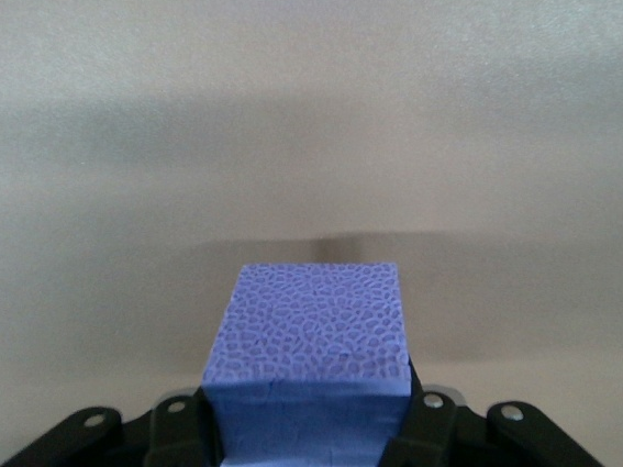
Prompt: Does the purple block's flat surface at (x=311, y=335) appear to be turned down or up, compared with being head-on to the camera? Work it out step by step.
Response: Normal (right, down, forward): [-0.07, -0.88, -0.47]
Result: up

